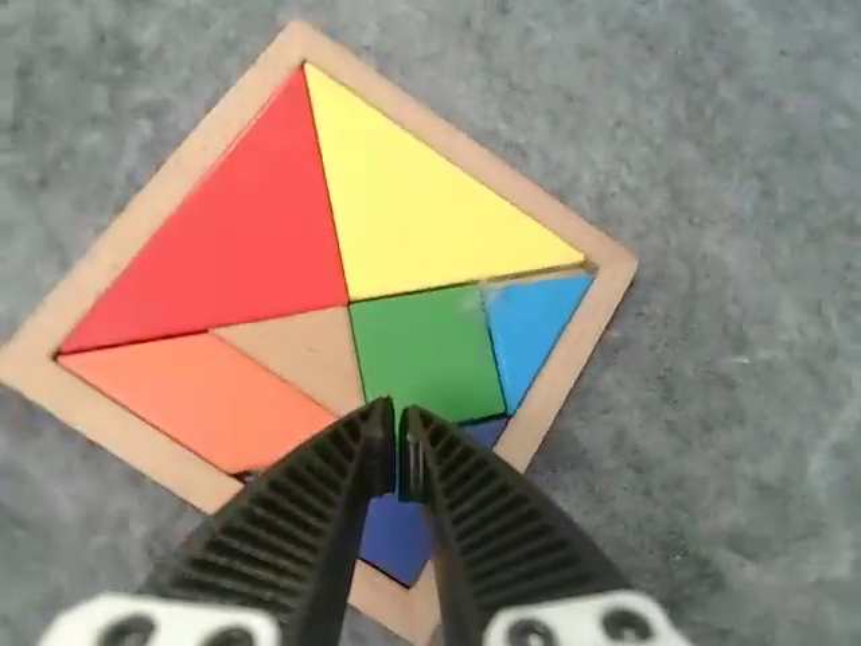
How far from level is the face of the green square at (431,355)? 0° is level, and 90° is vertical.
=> 1 degree
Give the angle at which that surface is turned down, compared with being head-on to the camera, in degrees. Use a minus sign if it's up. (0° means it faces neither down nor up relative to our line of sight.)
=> -7
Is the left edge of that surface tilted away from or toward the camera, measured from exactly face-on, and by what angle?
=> 11 degrees toward the camera
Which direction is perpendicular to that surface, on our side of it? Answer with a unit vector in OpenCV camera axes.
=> x=0.19, y=-0.17, z=-0.97
